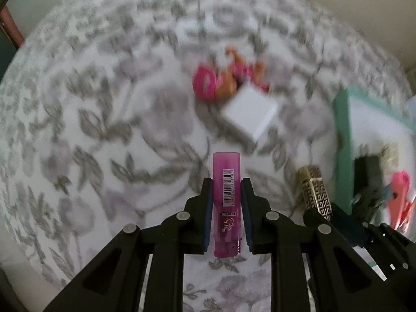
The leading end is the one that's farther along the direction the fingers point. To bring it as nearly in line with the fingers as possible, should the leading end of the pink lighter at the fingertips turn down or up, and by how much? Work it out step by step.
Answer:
Ends: upper [225, 152]; lower [227, 257]
Axis, lower to upper (right, down, forward): [0.00, -0.99, 0.10]
Fingers: [0.08, -0.36, 0.93]
Result: Turn it down by 63 degrees.
